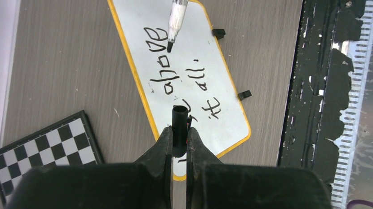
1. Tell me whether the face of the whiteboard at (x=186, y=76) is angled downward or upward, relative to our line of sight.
Up
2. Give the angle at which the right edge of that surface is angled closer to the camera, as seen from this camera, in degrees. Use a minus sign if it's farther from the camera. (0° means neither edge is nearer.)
-41
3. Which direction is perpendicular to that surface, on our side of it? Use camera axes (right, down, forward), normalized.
[0.61, -0.28, -0.74]
